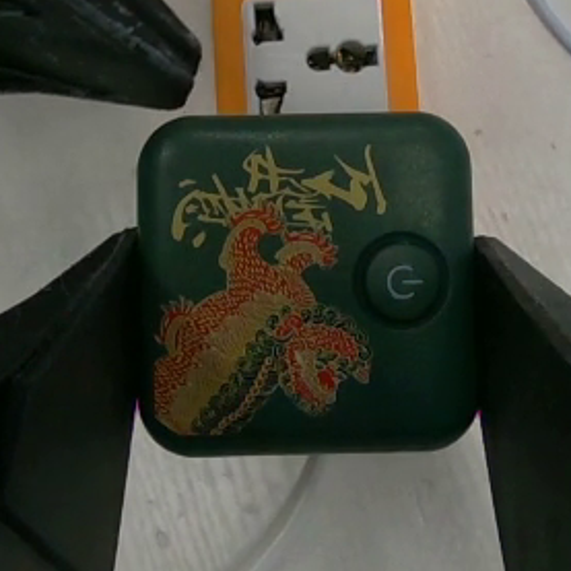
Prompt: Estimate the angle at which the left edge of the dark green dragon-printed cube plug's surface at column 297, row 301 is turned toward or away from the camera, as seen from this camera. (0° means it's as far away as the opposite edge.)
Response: 1° away

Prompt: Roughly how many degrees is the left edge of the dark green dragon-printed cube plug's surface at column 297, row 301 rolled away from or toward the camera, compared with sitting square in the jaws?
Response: 0°

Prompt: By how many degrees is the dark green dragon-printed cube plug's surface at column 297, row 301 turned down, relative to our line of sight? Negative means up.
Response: 4

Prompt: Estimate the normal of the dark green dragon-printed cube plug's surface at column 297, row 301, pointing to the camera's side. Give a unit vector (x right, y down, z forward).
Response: x=-0.04, y=0.04, z=-1.00

